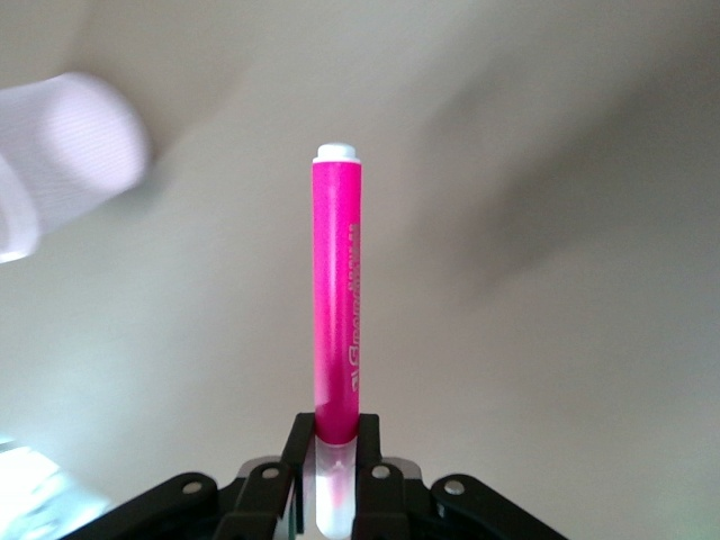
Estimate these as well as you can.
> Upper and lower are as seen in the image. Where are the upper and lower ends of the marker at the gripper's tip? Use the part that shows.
column 337, row 143 and column 336, row 538
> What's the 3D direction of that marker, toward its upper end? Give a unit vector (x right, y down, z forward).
(0.01, -0.98, -0.20)
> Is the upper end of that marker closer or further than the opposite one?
closer
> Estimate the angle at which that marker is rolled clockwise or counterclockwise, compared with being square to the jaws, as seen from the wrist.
clockwise by 2°
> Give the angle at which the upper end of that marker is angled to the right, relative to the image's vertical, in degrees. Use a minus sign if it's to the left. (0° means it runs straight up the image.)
0
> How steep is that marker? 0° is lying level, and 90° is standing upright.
23°
